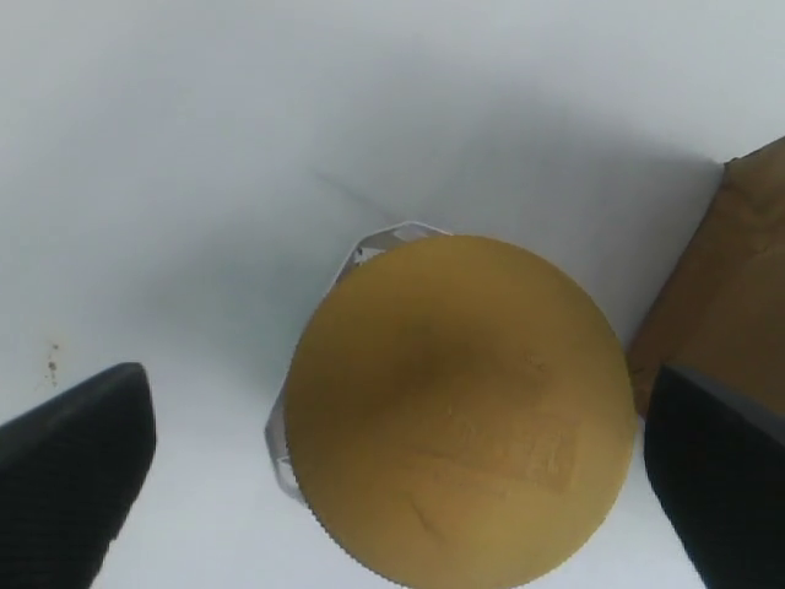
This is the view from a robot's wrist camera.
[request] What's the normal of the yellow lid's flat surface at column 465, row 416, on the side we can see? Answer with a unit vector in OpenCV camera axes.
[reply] [0.08, -0.11, -0.99]
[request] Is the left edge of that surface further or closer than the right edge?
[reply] closer
